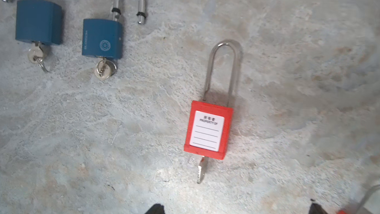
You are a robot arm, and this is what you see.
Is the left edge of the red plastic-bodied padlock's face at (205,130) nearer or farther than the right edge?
farther
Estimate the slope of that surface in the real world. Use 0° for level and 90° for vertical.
2 deg
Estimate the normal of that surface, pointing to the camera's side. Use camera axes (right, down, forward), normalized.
(-0.32, -0.01, -0.95)
